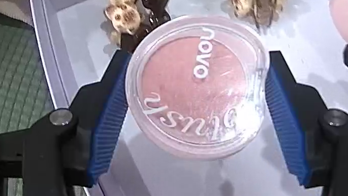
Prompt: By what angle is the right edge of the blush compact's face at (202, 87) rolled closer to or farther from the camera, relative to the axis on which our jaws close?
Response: farther by 4°

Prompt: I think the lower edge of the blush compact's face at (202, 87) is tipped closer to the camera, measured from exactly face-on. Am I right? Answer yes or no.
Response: yes

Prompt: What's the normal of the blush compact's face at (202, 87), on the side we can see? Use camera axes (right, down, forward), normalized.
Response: (0.01, -0.29, -0.96)

